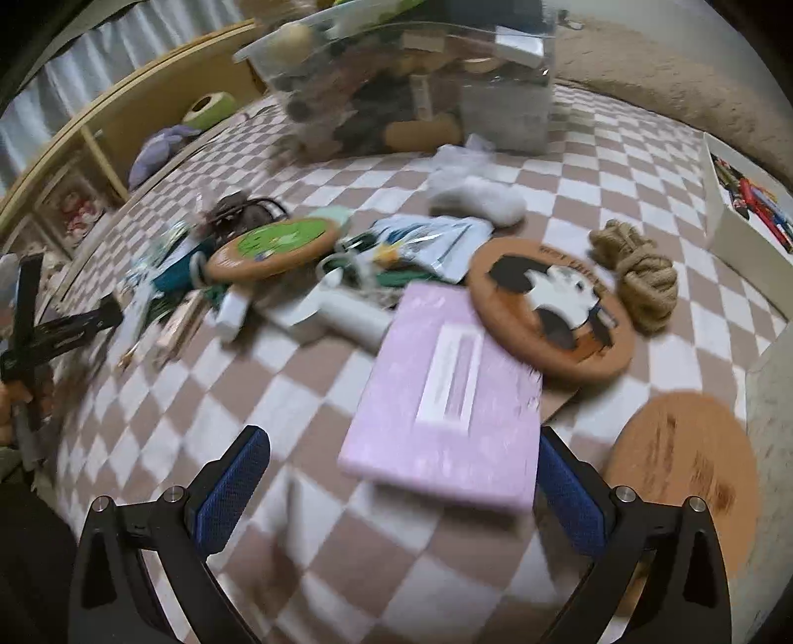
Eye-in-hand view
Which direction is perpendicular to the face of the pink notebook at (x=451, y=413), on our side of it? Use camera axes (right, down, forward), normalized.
[-0.06, -0.65, -0.76]
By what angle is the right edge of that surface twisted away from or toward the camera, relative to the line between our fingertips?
3° toward
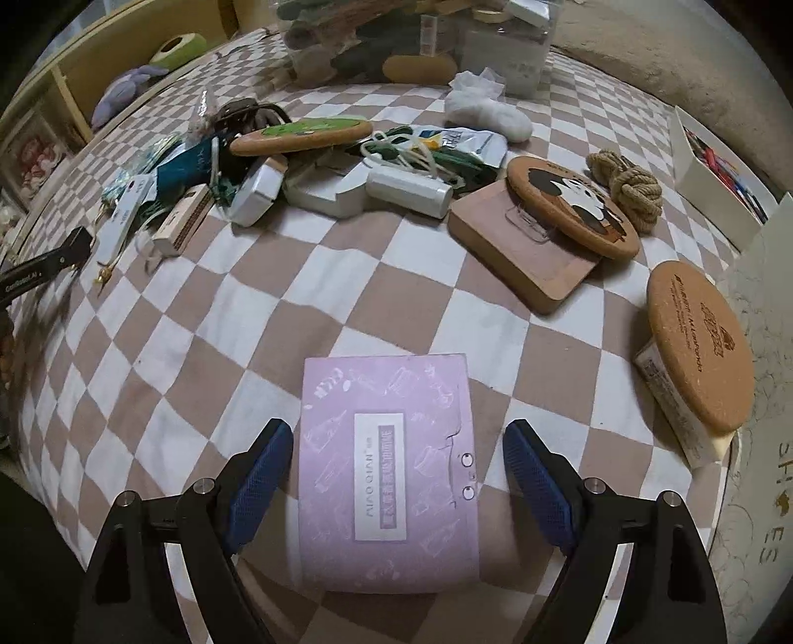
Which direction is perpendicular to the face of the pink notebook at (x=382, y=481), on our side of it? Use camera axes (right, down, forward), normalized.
[-0.04, -0.47, -0.88]
